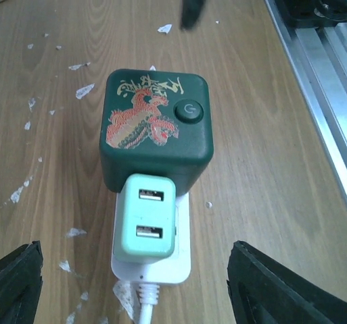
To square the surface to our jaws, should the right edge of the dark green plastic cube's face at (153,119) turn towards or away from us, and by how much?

turn it 3 degrees towards us

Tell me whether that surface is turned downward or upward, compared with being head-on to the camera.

upward

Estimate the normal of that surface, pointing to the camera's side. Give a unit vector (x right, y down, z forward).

(0.18, -0.41, -0.89)

